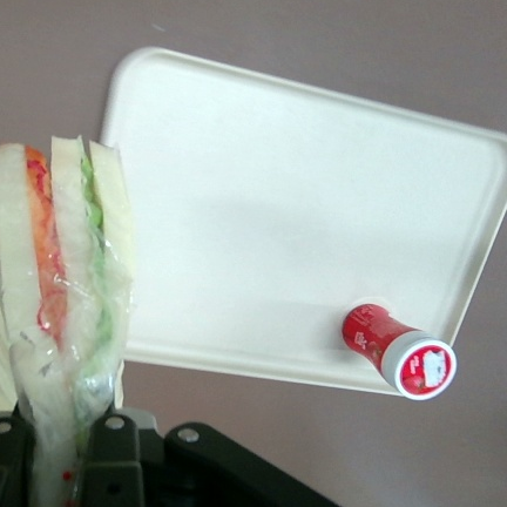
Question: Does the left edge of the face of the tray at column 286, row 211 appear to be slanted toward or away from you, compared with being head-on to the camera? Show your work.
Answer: Normal (right, down, forward): [0.35, 0.27, -0.90]
Result: Toward.

